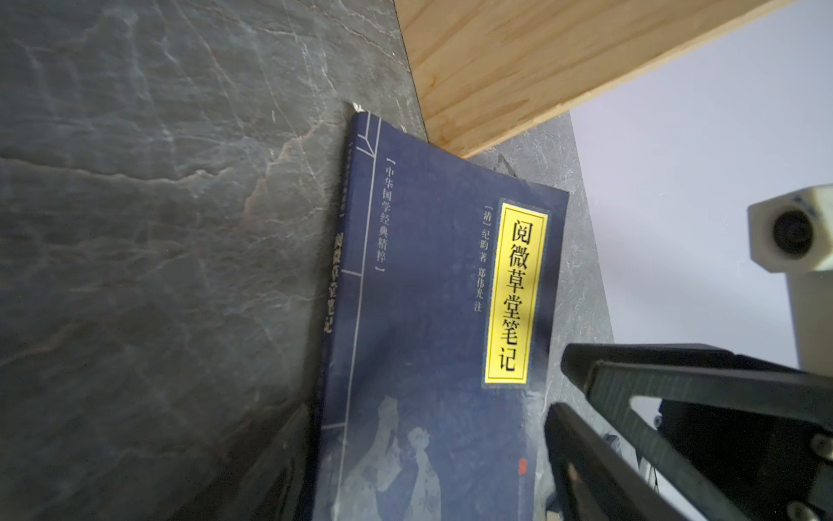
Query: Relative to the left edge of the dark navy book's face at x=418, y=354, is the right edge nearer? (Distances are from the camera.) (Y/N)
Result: N
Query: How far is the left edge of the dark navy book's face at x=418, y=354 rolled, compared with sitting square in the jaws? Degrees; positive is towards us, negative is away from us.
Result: 36
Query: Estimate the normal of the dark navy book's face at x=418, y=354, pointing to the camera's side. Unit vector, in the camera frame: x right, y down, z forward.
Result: x=0.58, y=-0.11, z=-0.81
